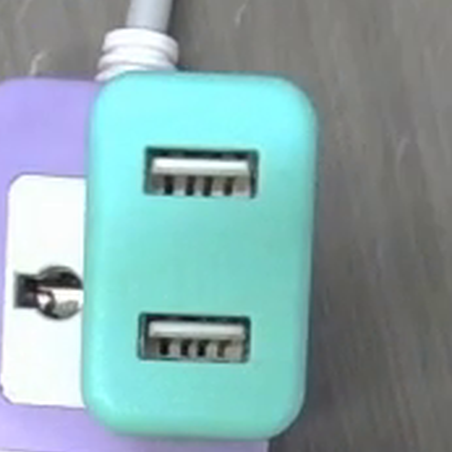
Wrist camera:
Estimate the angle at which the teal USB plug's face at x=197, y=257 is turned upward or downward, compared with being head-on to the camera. up by 8°
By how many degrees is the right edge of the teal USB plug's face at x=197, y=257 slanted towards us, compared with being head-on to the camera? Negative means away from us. -1
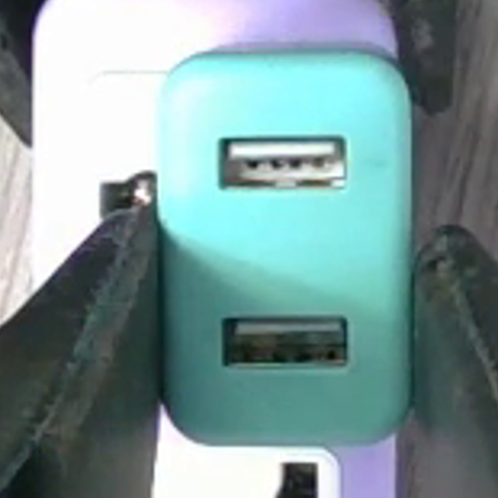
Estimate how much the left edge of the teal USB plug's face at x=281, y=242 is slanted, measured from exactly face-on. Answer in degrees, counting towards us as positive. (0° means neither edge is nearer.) -3
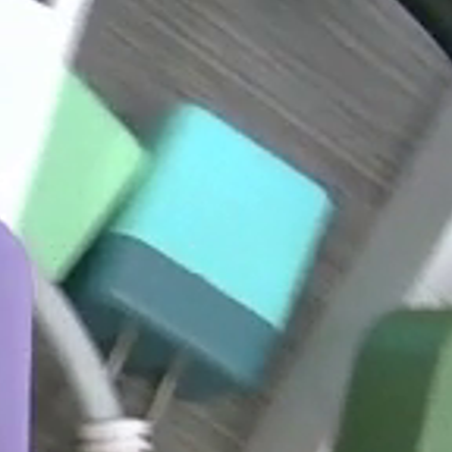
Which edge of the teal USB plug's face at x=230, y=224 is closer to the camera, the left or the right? left
